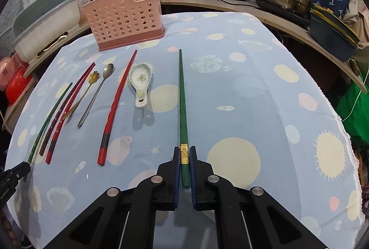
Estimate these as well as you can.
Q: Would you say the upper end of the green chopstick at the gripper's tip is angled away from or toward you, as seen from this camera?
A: away
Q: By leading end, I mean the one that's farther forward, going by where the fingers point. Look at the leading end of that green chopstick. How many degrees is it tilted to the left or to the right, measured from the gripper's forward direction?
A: left by 3°
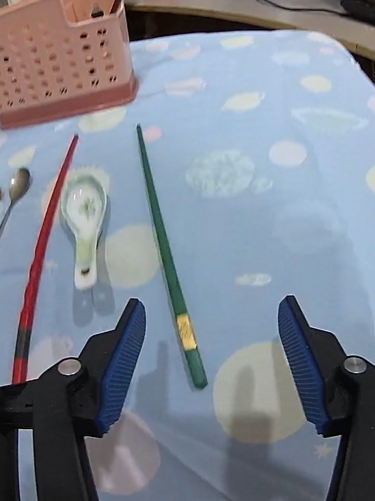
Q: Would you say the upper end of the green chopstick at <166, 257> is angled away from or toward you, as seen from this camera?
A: away
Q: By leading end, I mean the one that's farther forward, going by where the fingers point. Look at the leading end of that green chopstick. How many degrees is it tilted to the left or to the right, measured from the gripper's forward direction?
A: left by 20°
